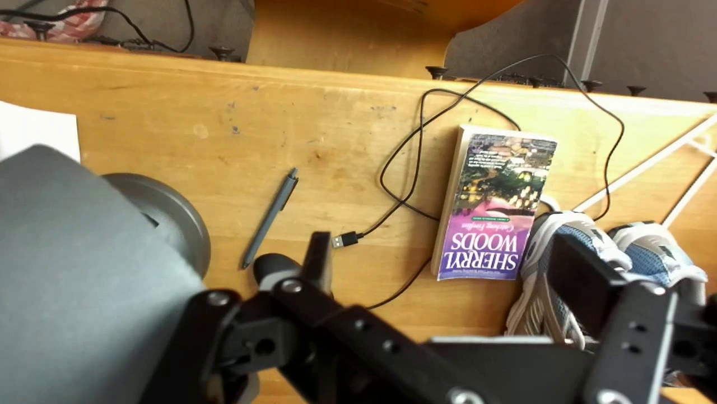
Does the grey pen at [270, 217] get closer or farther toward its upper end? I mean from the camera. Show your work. Ends: upper [298, 169]; lower [241, 268]
Axis, lower to upper (right, down, forward): [0.51, -0.82, -0.26]
Result: Closer.
